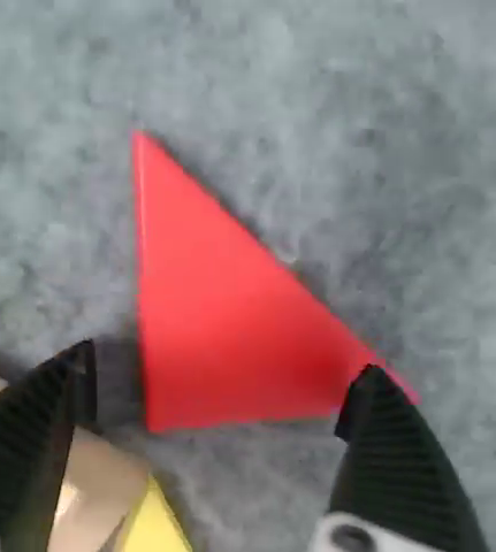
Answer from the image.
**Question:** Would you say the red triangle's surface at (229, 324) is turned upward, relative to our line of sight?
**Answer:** no

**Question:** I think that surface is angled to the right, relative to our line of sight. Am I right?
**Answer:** yes

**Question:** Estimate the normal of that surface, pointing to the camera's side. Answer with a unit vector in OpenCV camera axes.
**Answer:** x=0.32, y=0.24, z=-0.92

